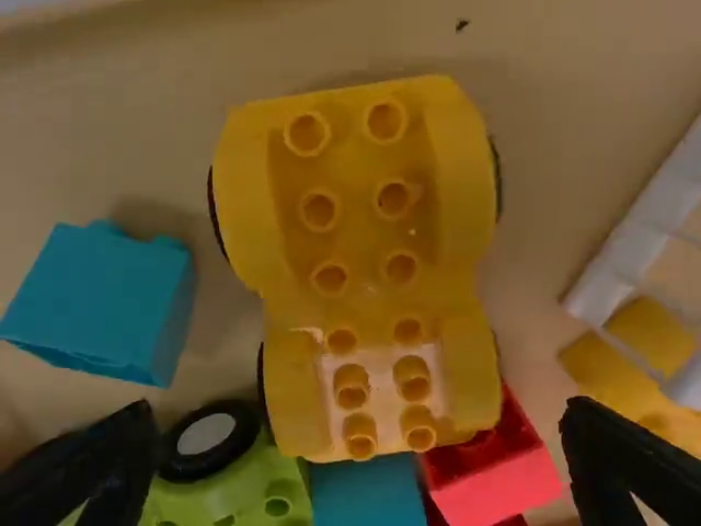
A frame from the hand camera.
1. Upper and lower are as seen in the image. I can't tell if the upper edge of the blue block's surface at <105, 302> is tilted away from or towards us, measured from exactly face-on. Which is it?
Away
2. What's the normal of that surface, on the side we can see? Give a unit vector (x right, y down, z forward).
[0.25, -0.44, -0.86]
